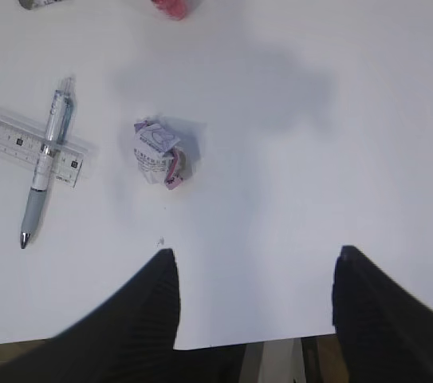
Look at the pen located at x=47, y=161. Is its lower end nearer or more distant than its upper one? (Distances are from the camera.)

More distant

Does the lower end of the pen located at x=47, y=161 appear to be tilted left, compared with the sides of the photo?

Yes

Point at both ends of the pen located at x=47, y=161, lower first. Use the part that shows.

x=22, y=248 and x=70, y=77

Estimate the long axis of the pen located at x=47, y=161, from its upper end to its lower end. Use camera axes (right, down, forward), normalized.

x=-0.32, y=0.93, z=0.20

